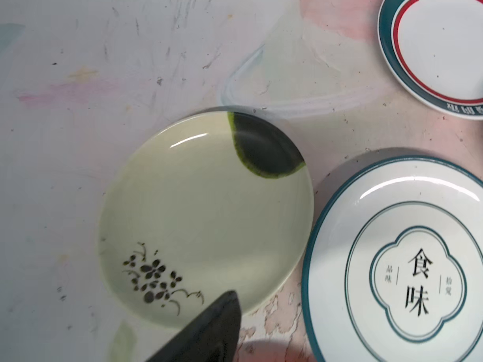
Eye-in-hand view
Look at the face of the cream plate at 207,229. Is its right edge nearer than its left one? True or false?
true
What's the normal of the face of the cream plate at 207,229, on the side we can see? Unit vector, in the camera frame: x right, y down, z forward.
x=-0.28, y=-0.24, z=-0.93
